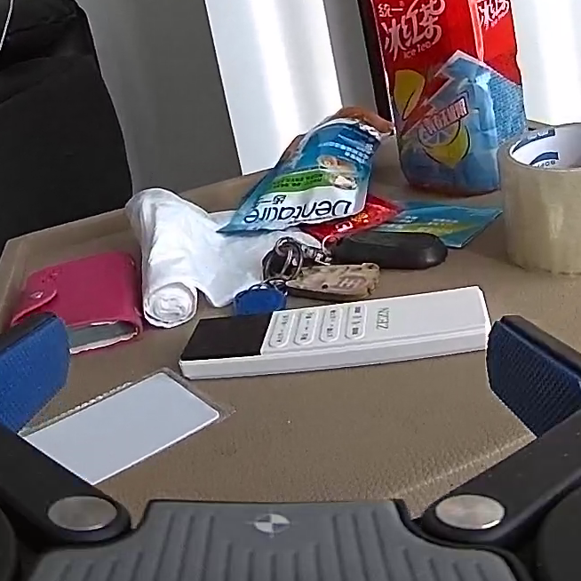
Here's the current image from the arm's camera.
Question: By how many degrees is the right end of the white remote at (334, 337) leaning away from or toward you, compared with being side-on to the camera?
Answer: 8° toward

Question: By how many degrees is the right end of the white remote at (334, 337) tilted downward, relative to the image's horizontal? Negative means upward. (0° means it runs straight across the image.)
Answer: -7

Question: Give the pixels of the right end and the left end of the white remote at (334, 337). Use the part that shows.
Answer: (489, 315) and (179, 352)

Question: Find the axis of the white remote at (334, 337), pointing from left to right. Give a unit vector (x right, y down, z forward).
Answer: (0.97, -0.12, -0.19)

